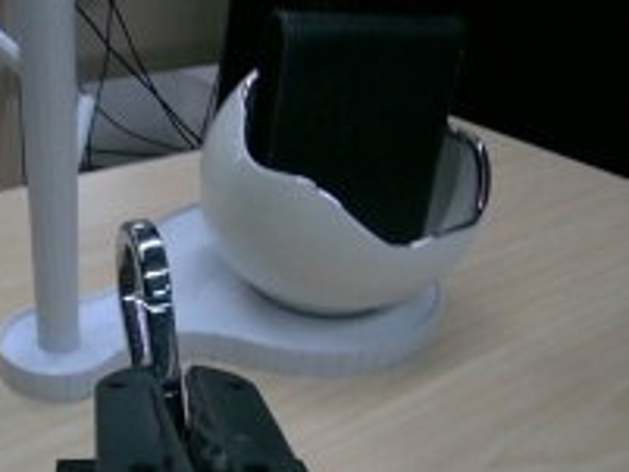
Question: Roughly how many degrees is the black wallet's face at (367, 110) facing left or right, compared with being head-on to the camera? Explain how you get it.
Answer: Normal (right, down, forward): [0.52, 0.22, -0.82]
Result: right by 35°

